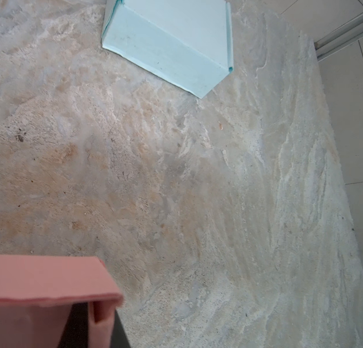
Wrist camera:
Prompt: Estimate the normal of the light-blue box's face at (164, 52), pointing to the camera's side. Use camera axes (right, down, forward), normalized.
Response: x=0.10, y=0.89, z=-0.45

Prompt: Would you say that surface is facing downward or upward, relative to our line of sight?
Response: down

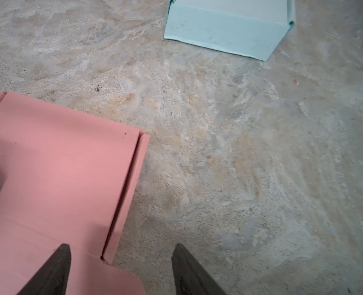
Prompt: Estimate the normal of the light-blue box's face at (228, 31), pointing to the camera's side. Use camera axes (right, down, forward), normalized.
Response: x=-0.15, y=0.75, z=-0.64

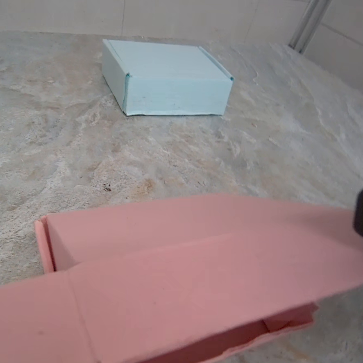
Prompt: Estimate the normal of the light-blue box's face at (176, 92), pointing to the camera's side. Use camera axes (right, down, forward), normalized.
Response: x=0.45, y=0.49, z=-0.74

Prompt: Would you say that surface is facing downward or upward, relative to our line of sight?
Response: down

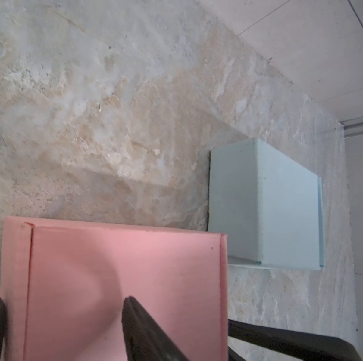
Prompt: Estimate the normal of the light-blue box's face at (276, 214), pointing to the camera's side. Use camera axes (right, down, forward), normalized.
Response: x=0.82, y=-0.09, z=-0.56

